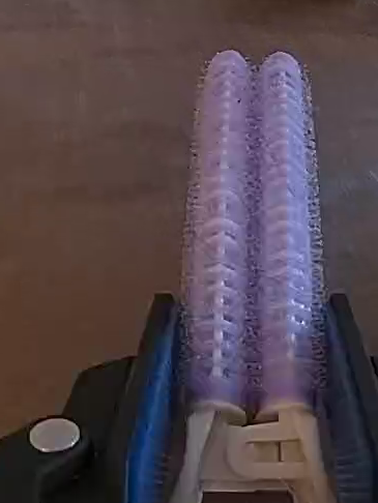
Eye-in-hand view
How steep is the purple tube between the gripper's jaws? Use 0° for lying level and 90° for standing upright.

2°

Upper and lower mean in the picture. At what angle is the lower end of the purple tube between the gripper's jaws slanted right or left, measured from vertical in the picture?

left by 1°

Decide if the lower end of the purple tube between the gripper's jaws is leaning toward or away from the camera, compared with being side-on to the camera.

toward the camera

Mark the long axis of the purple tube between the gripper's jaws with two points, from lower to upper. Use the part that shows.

(214, 408) and (223, 50)

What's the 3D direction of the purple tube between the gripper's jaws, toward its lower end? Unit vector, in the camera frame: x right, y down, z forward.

x=-0.05, y=0.86, z=-0.51

